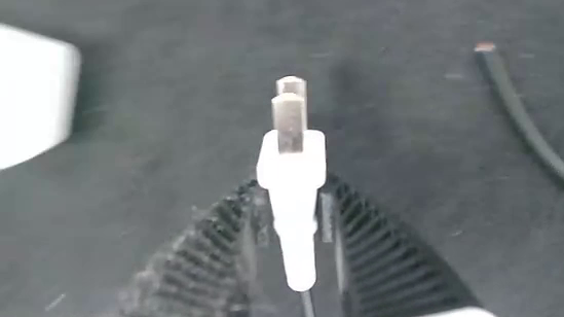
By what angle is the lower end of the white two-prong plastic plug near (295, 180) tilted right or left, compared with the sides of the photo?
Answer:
Right by 3 degrees.
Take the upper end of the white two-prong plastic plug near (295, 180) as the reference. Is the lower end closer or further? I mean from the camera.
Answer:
Further.
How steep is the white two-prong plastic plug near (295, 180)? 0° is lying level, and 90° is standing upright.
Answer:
3 degrees.
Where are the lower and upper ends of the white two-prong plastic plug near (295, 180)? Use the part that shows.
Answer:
(299, 291) and (290, 76)
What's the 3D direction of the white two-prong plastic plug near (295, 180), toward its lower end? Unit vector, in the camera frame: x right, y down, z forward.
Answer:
(0.05, 0.94, 0.35)
